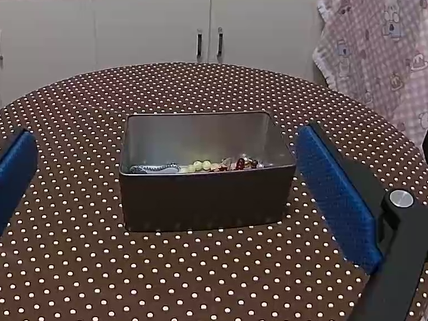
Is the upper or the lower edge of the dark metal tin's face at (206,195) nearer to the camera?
Upper
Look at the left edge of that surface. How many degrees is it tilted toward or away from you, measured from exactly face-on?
Toward by 12°
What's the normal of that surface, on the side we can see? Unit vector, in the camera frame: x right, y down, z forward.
x=0.17, y=0.61, z=-0.78
